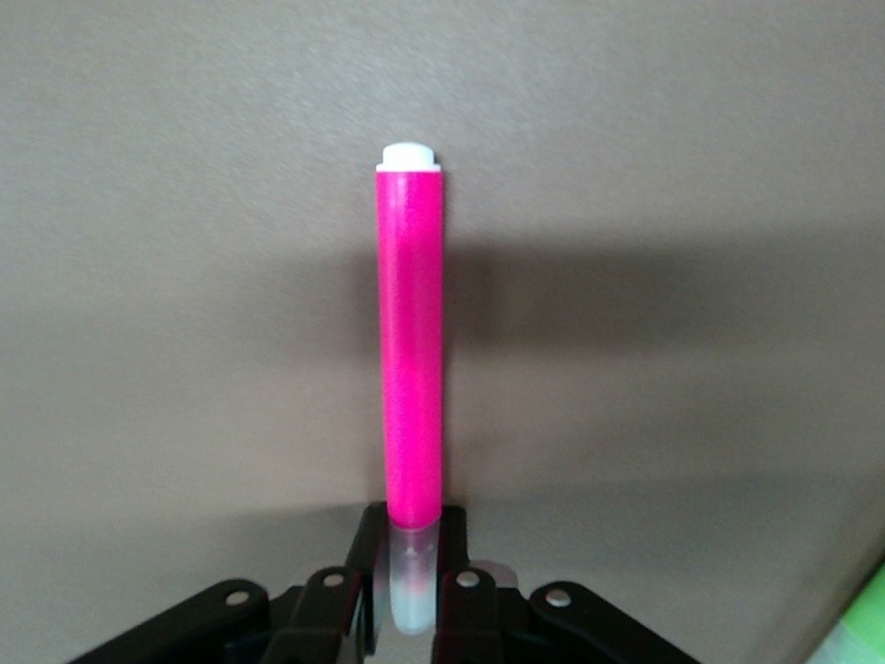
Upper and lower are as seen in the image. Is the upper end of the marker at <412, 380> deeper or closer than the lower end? closer
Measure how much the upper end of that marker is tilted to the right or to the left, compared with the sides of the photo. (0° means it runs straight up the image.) 0°
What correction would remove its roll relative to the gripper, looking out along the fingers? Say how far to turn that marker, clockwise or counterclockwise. turn it 2° counterclockwise
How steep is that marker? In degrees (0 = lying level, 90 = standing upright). 2°
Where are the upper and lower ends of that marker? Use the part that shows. <411, 143> and <415, 632>
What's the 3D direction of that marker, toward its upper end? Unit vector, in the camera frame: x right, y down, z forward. x=0.01, y=-0.95, z=-0.31
